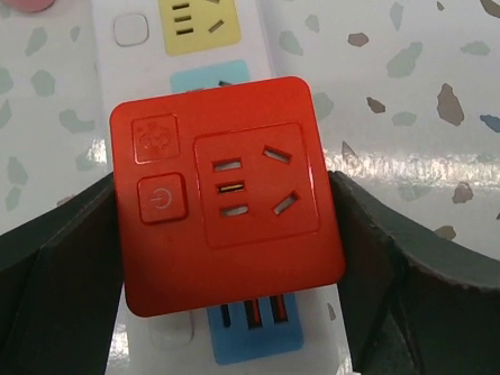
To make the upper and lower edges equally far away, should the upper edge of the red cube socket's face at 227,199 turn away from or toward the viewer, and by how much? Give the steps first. Normal (right, down, forward): [0.02, -0.07, -1.00]
Result: turn it toward the viewer by 2°
